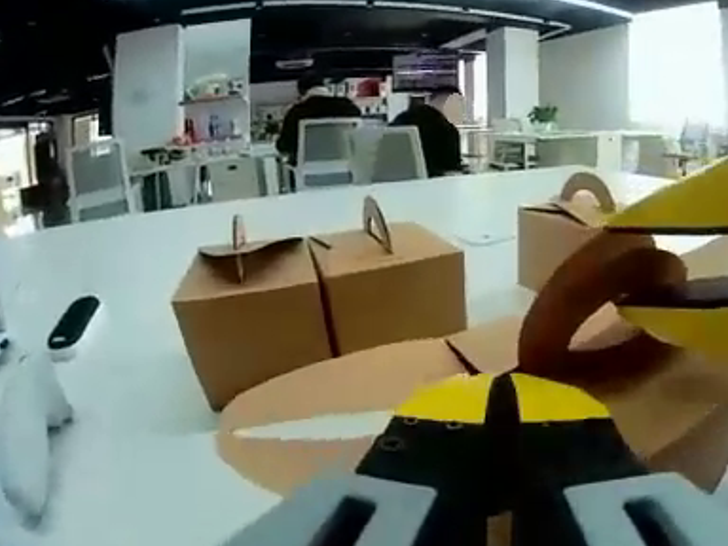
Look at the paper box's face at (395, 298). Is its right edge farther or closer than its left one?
Farther.
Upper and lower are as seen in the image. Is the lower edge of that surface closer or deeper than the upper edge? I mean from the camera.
Deeper.
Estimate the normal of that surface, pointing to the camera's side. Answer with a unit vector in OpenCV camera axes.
(0.26, 0.31, -0.91)
